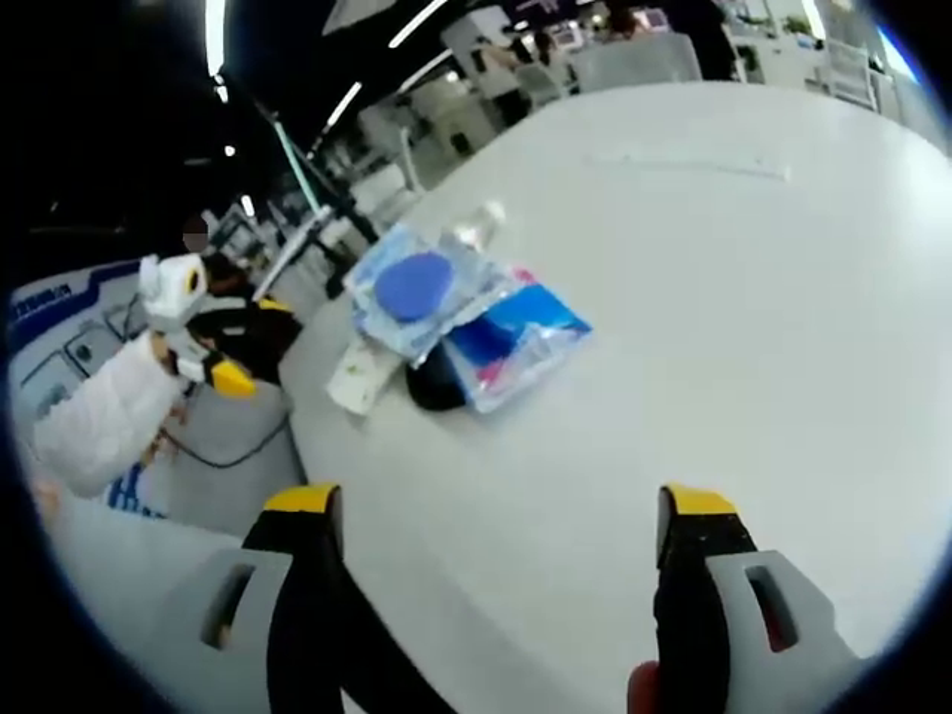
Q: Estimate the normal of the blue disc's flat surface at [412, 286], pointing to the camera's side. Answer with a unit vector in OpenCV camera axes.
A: [-0.42, -0.55, -0.72]
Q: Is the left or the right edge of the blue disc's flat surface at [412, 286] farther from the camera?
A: The left edge
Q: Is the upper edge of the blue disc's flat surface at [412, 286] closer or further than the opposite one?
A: Further
